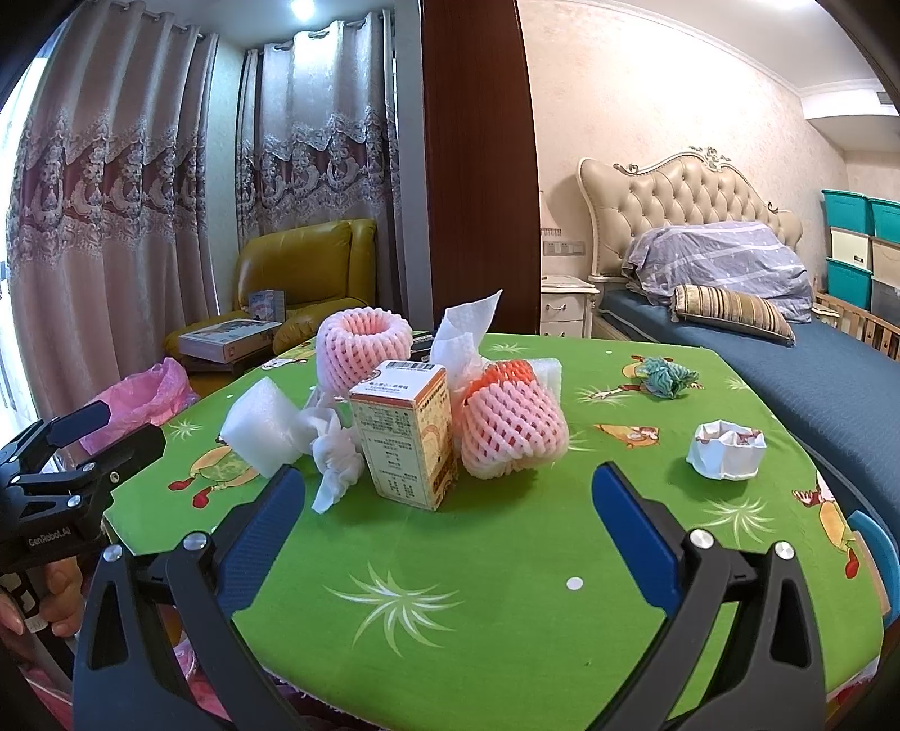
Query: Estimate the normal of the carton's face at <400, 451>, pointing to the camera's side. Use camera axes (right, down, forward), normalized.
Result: (-0.36, 0.42, -0.84)
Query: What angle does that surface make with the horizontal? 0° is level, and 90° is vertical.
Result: 88°.
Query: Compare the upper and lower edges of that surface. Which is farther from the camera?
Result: The lower edge.
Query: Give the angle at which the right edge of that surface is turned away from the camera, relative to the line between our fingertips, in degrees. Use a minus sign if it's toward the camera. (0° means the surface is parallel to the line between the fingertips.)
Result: -21
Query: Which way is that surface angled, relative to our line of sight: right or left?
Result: Left.
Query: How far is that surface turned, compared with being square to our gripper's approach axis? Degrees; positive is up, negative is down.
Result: -13
